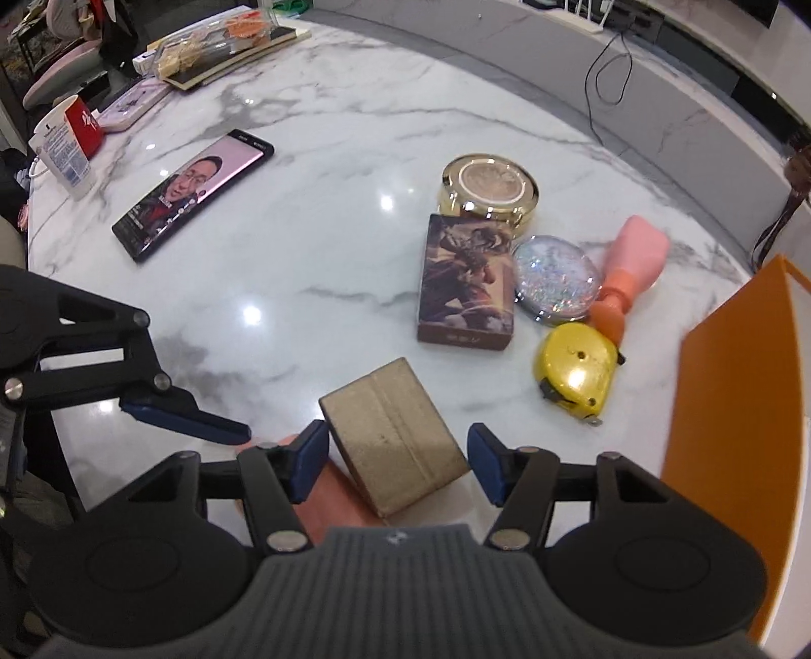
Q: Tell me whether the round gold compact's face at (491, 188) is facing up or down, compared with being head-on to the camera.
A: Up
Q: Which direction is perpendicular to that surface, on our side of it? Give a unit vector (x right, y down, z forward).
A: x=0.02, y=-0.47, z=-0.88
